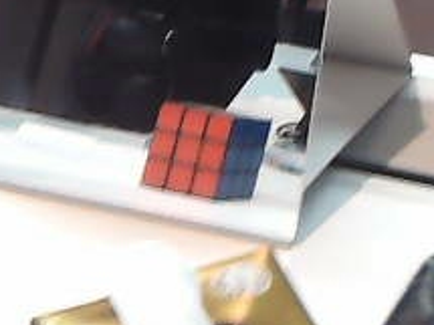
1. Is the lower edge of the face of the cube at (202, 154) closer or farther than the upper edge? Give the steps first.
Normal (right, down, forward): x=-0.45, y=0.23, z=-0.86
Result: farther
